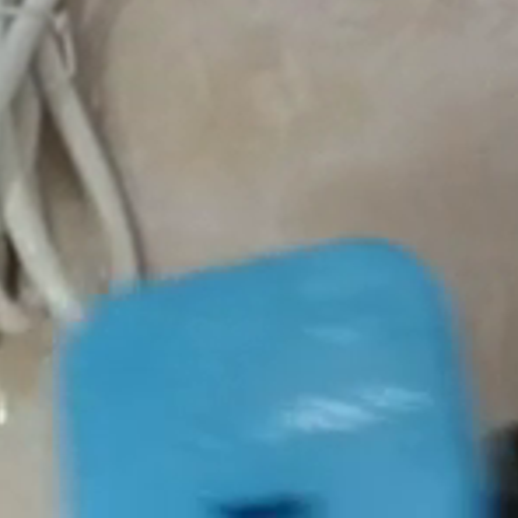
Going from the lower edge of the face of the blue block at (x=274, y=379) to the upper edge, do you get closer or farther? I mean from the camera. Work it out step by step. Normal (right, down, forward): (-0.22, -0.37, -0.90)
Result: farther
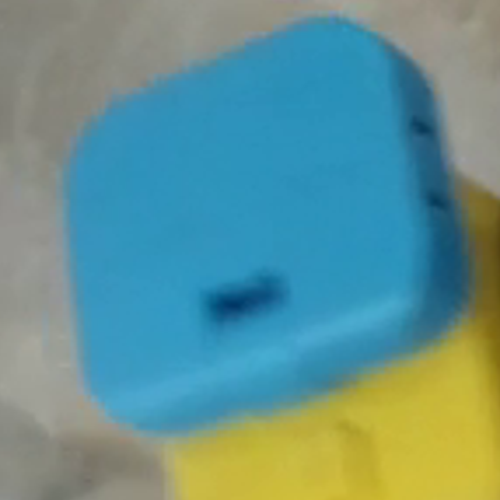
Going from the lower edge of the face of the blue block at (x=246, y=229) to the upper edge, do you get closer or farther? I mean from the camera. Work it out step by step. Normal (right, down, forward): (-0.52, -0.29, -0.80)
Result: farther
